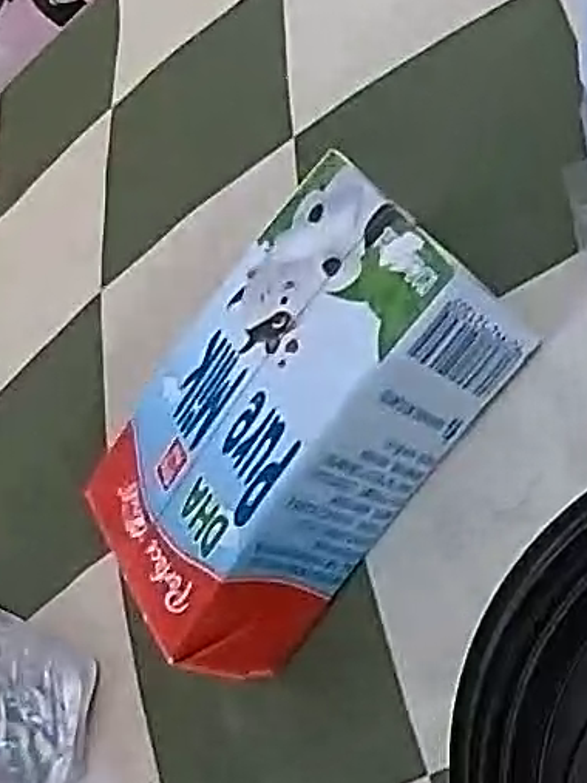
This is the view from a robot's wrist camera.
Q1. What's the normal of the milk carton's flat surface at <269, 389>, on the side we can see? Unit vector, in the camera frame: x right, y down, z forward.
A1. [-0.65, -0.26, -0.72]

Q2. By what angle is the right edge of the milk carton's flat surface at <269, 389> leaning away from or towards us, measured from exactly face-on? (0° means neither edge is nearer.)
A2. 44 degrees towards us

